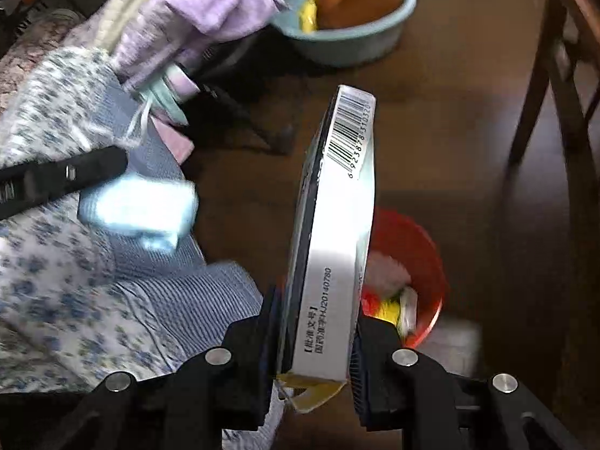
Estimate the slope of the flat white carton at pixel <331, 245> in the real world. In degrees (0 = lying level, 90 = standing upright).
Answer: 3°
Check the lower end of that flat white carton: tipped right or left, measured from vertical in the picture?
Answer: left
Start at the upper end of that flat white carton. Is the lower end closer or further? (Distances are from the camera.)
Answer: closer
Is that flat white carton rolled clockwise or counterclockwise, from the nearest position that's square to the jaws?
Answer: clockwise
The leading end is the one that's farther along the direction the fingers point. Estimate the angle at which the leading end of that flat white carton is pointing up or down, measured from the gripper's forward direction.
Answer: 50° up
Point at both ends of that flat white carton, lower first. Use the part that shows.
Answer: <303, 402> and <355, 87>
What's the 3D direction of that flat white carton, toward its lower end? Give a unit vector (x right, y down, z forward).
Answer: x=-0.19, y=0.91, z=-0.37
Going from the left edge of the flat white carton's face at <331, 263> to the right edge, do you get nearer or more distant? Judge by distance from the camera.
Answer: more distant
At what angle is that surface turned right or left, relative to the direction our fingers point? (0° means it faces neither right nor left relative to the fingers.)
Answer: 16° right
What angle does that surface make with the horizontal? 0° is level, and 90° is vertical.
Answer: 31°
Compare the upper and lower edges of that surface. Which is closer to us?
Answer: lower
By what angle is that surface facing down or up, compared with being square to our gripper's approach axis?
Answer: 38° up
